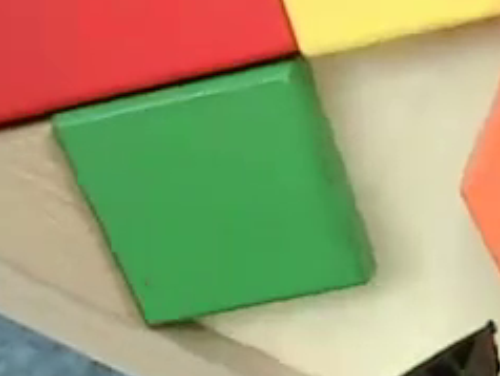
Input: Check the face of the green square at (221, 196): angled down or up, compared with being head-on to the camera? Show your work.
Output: Normal (right, down, forward): [-0.30, 0.42, -0.86]
Result: Down.
